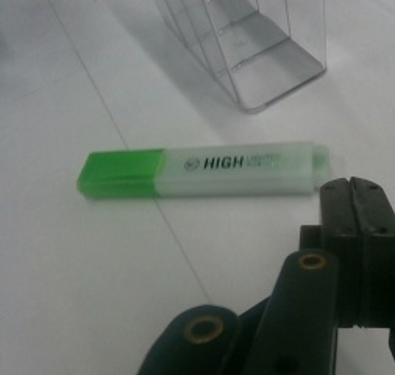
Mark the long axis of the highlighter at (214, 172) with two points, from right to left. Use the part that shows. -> (329, 168) and (76, 176)
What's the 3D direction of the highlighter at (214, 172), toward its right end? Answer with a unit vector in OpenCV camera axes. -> [0.92, -0.03, -0.38]
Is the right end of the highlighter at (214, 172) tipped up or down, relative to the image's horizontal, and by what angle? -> up by 2 deg
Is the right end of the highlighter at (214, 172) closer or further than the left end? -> closer
